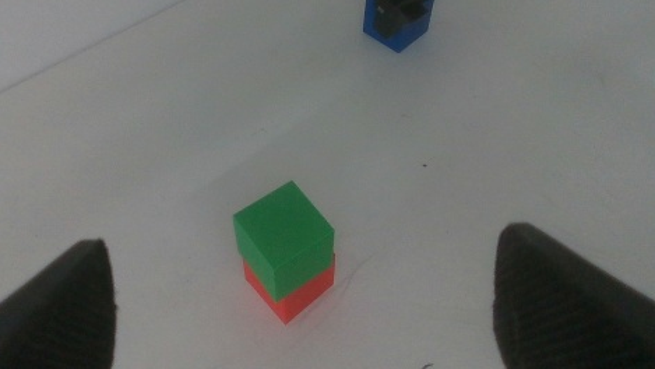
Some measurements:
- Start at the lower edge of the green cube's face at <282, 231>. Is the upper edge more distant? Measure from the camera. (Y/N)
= Y
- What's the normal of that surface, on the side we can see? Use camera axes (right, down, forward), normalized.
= x=0.04, y=-0.50, z=-0.86
